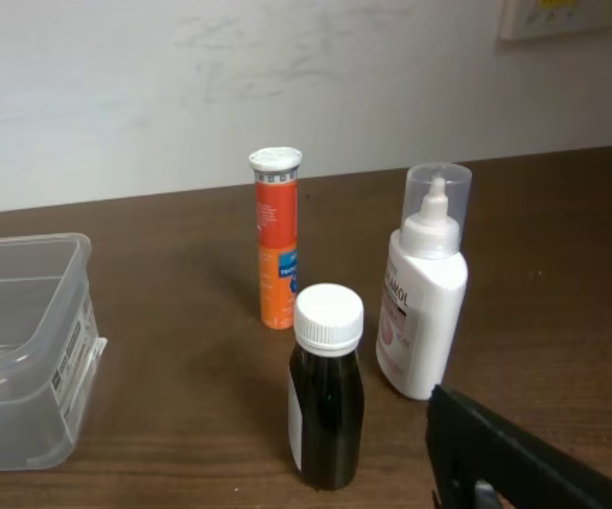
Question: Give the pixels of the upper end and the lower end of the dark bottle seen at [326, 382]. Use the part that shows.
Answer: [328, 284] and [323, 489]

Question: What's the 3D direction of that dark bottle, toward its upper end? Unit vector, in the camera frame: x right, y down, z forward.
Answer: x=0.00, y=-0.91, z=-0.42

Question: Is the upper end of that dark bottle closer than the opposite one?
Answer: Yep.

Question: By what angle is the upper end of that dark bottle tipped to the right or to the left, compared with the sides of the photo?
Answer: 1° right.

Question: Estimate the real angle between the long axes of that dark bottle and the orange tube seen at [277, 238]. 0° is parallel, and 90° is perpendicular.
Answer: 10°.

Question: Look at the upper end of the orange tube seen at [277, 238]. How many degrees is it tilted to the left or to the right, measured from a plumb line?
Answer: 1° right.

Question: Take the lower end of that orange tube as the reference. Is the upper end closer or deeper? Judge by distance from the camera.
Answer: Closer.

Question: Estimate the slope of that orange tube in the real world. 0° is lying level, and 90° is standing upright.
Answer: 87°.

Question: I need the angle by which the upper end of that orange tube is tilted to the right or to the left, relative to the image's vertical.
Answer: 1° left.

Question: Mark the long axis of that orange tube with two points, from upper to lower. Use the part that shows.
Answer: [276, 147] and [278, 328]

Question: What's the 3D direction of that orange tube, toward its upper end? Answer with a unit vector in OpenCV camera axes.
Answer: x=0.03, y=-0.82, z=-0.57

